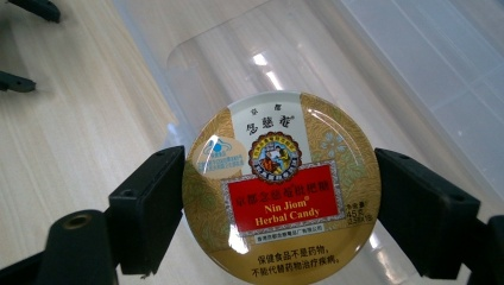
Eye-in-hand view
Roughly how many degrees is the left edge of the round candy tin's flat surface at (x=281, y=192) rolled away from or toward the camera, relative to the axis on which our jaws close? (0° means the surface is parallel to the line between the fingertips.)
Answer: Away from the camera by 2°
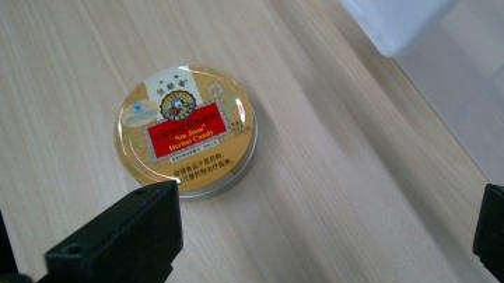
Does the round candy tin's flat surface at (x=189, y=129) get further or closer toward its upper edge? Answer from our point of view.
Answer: Further
